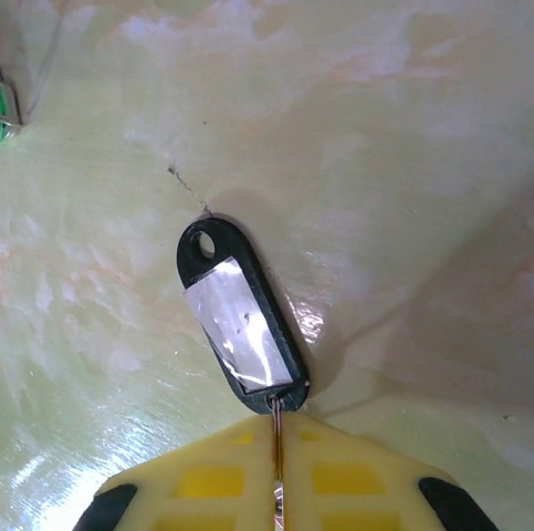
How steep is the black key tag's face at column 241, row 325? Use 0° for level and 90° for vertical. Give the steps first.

Normal (right, down, forward): [-0.51, 0.24, -0.83]
Up: [-0.51, 0.27, -0.81]
Result: 2°

